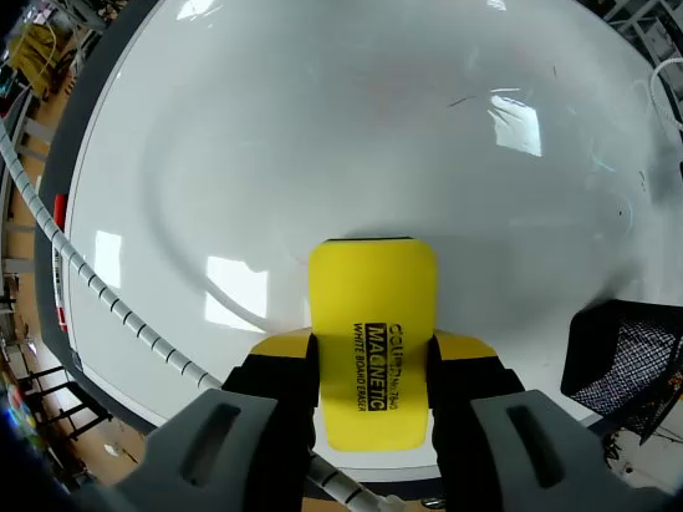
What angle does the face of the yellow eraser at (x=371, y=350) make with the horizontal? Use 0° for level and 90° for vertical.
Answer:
5 degrees.
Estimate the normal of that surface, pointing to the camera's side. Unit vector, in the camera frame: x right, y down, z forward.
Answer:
x=-0.11, y=0.05, z=-0.99
